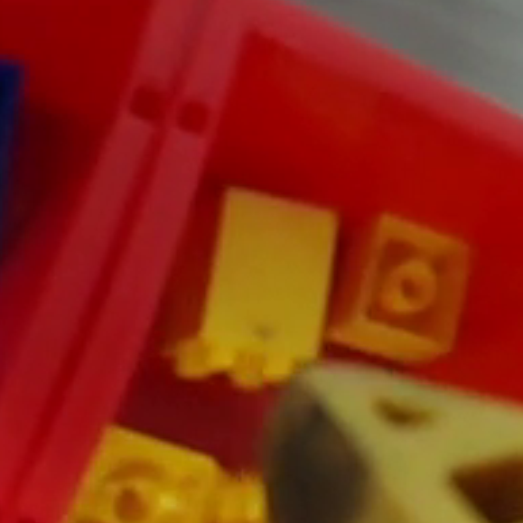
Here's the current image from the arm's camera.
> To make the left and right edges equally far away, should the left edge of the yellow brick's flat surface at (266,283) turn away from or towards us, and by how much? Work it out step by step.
Normal (right, down, forward): x=0.40, y=-0.20, z=-0.89
Result: Turn it away from us by 24 deg.
